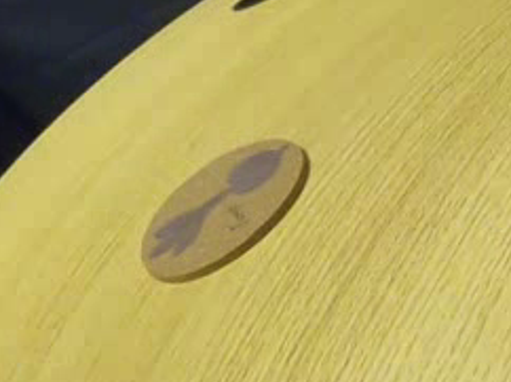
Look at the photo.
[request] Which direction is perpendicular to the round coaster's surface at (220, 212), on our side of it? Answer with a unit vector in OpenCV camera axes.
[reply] (-0.53, -0.69, -0.50)
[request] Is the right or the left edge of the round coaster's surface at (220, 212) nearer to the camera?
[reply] right
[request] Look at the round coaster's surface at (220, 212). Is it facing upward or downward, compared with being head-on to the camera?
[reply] up
